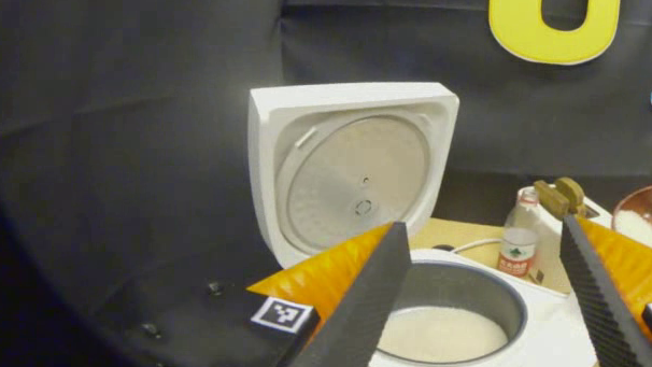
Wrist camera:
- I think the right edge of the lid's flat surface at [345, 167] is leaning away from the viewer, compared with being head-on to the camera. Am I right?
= Yes.
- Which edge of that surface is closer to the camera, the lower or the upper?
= The upper edge.
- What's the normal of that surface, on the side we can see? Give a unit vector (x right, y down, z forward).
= x=0.53, y=0.55, z=-0.65
